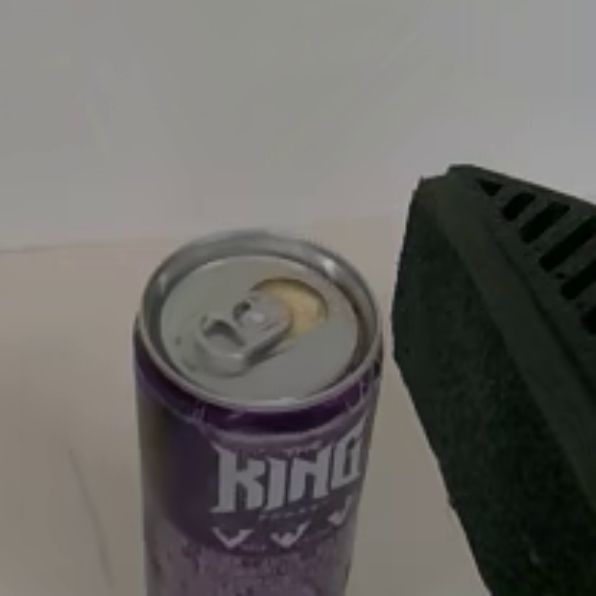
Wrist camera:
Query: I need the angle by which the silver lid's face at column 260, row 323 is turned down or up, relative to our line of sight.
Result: up by 41°
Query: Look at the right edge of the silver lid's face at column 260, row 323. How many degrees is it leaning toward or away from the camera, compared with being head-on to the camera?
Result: away from the camera by 2°
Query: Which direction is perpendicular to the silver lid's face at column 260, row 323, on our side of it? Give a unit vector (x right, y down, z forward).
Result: [0.04, -0.67, -0.74]
